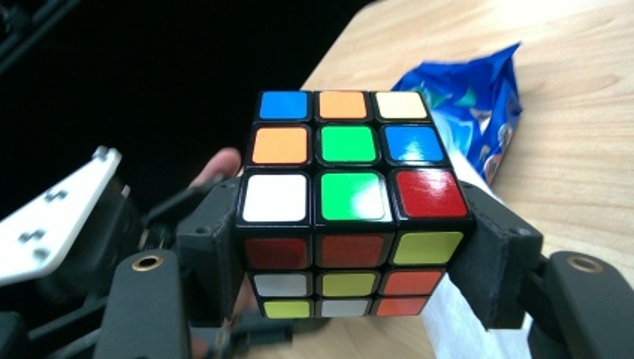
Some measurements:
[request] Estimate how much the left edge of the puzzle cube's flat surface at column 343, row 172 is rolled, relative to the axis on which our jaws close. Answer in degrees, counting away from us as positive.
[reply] 0
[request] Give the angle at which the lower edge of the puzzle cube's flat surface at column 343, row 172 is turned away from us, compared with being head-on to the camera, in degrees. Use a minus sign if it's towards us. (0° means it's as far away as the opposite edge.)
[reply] -42
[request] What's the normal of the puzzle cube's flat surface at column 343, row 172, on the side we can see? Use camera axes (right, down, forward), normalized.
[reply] x=0.01, y=-0.65, z=-0.76
